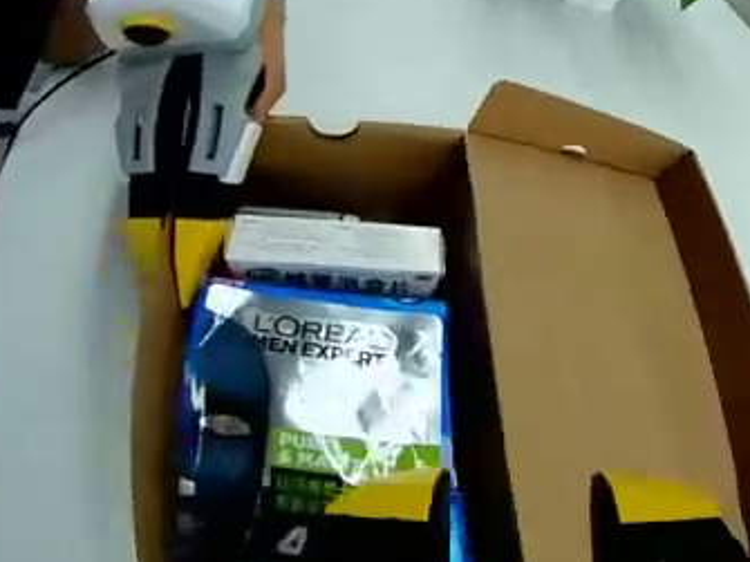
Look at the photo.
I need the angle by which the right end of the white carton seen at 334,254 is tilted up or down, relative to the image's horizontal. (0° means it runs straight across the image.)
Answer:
7° down
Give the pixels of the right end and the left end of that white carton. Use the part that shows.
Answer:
445,268 and 224,239
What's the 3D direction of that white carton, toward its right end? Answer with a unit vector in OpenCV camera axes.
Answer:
[0.99, 0.12, 0.06]
